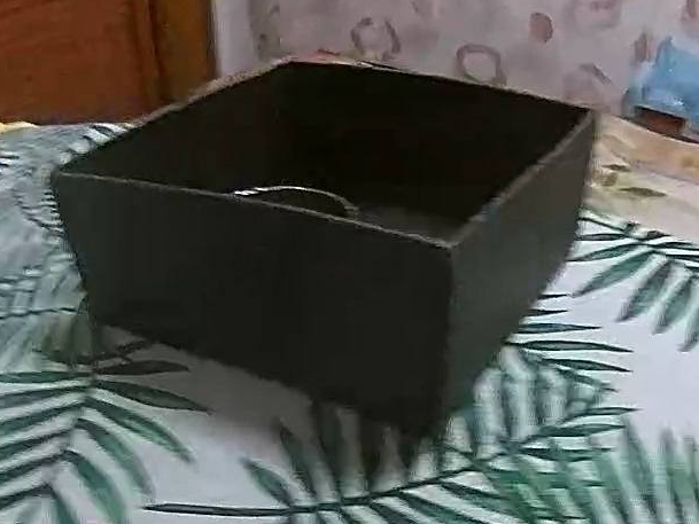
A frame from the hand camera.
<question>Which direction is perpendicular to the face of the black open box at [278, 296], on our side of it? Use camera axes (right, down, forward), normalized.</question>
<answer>x=-0.50, y=0.46, z=-0.73</answer>
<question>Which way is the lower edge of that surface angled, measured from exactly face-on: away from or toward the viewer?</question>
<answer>away</answer>
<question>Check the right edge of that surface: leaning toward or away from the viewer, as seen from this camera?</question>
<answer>toward</answer>
